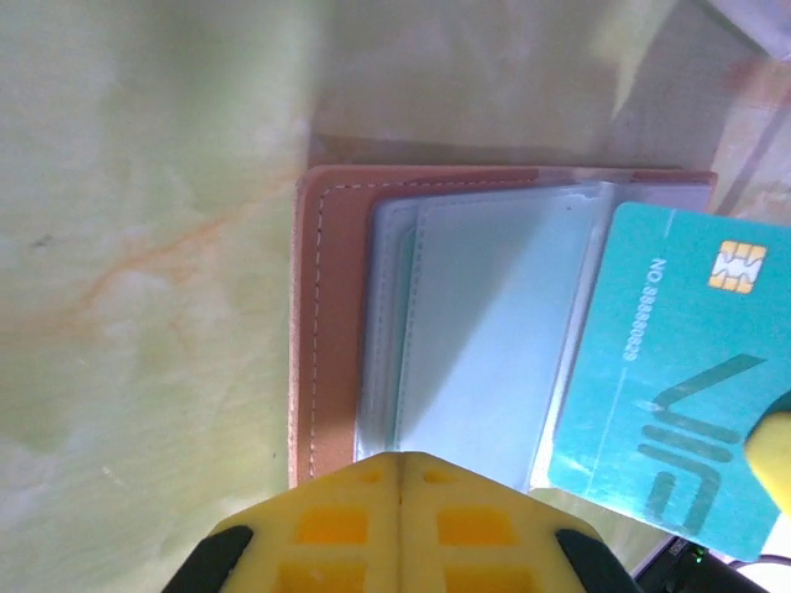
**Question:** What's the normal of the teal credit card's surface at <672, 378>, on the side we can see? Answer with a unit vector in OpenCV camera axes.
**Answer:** [-0.50, 0.23, -0.84]

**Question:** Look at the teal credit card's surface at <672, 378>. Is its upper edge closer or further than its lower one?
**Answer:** closer

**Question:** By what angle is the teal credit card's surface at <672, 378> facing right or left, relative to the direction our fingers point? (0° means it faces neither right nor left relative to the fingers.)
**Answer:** 29 degrees left

